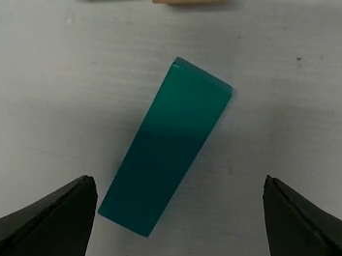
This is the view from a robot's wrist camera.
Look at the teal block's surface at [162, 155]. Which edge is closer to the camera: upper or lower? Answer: Upper.
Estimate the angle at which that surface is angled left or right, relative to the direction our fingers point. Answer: 3 degrees left.
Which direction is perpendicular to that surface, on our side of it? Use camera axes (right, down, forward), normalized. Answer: x=-0.11, y=0.35, z=-0.93
